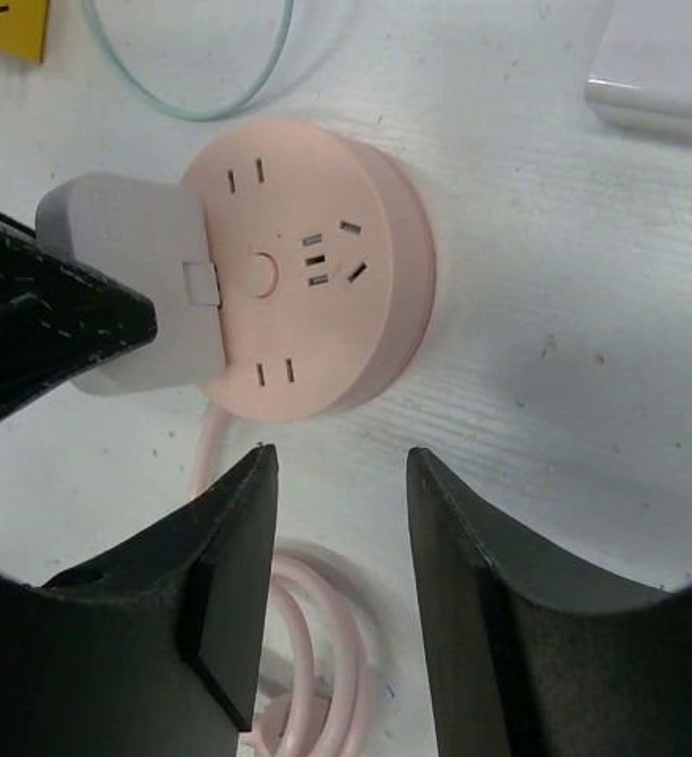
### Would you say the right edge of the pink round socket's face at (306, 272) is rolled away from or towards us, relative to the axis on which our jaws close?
Towards us.

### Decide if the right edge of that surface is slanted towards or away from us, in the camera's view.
Towards us.

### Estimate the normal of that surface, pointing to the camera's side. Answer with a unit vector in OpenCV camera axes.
[-0.54, 0.10, -0.83]

